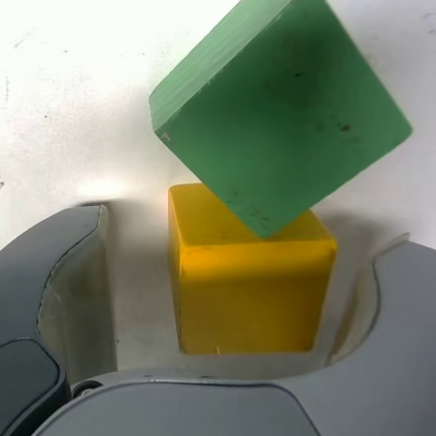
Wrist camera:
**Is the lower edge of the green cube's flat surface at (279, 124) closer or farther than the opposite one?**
Farther

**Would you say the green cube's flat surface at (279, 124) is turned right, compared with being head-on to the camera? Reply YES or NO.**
YES

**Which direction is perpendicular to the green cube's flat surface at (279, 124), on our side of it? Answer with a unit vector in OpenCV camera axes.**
[0.14, 0.47, -0.87]

